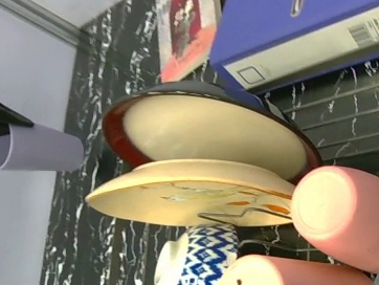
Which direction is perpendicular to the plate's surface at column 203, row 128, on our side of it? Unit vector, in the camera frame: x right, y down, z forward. [-0.21, 0.87, -0.45]
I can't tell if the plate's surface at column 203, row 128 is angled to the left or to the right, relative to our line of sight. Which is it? Left.
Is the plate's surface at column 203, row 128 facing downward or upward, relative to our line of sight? Down.
